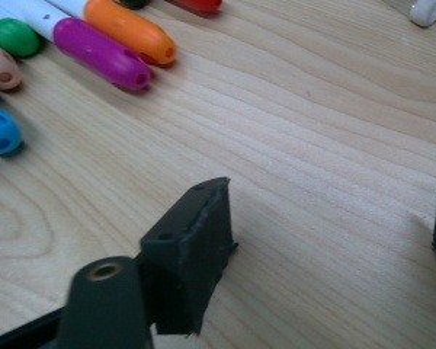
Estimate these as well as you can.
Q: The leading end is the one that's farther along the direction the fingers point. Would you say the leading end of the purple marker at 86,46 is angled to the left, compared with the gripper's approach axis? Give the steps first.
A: Ends: left 0,0; right 149,80
Axis, right to left (right, down, forward): x=-0.74, y=-0.47, z=0.48
Fingers: x=0.26, y=-0.31, z=0.92
Result: Yes.
